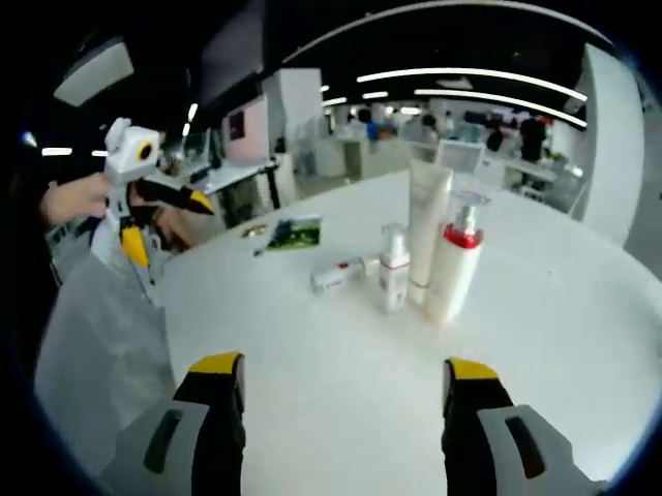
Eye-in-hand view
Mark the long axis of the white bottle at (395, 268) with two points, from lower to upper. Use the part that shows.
(393, 312) and (395, 223)

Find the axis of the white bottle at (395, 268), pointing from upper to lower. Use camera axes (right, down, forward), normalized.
x=0.13, y=0.89, z=0.44

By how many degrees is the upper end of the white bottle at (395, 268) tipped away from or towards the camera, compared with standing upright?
away by 4°

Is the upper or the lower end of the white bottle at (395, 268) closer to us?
upper

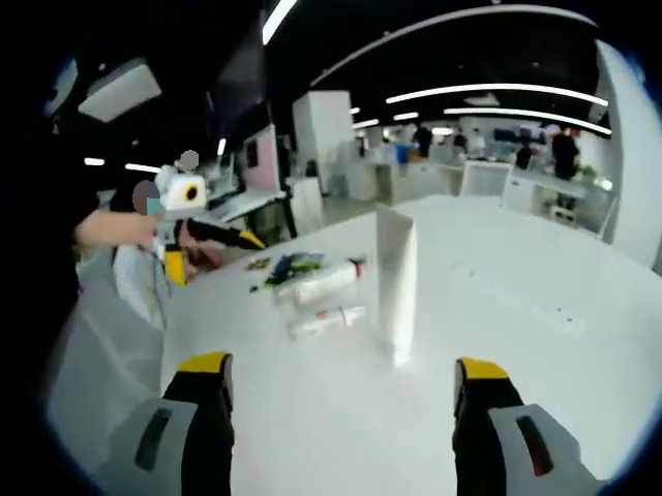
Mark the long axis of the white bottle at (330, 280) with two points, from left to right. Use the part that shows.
(293, 296) and (367, 263)

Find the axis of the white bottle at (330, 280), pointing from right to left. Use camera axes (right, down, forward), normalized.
x=-0.85, y=0.32, z=-0.41

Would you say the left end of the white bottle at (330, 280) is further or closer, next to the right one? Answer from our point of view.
closer

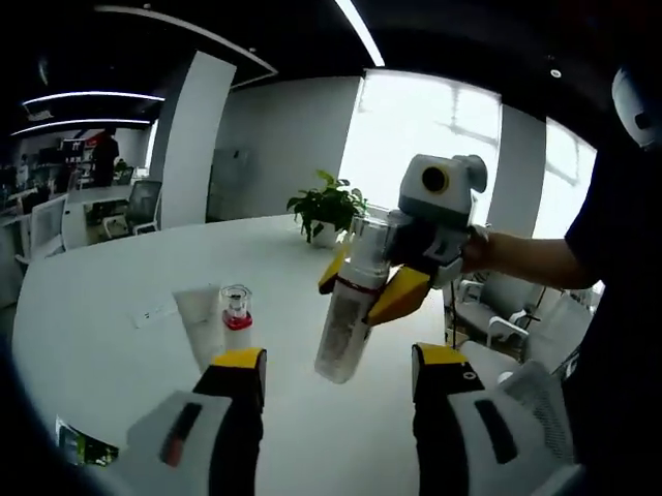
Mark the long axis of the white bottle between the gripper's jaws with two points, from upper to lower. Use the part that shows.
(375, 218) and (331, 381)

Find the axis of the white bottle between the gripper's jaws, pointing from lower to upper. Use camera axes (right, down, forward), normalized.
x=0.21, y=-0.96, z=-0.16

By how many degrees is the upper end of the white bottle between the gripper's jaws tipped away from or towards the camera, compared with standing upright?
away by 8°

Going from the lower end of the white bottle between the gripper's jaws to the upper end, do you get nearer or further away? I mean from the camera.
nearer

